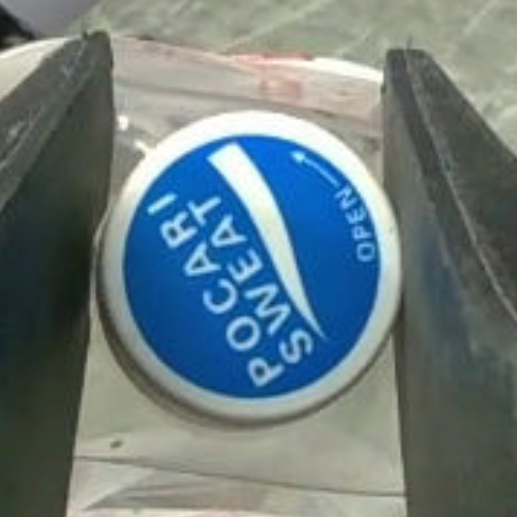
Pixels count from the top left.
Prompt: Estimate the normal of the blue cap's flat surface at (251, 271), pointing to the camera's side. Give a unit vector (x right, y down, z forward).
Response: x=0.00, y=-0.01, z=-1.00

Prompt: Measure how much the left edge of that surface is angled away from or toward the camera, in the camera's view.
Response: 0 degrees.

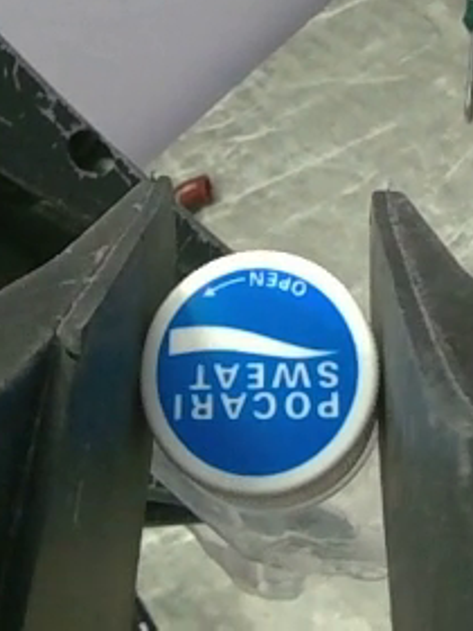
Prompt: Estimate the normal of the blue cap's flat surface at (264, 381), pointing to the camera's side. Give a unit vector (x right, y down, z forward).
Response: x=-0.12, y=-0.15, z=-0.98

